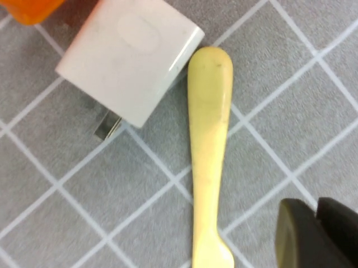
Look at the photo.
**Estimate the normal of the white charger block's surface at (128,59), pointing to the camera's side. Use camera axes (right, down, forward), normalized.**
x=0.03, y=0.08, z=-1.00

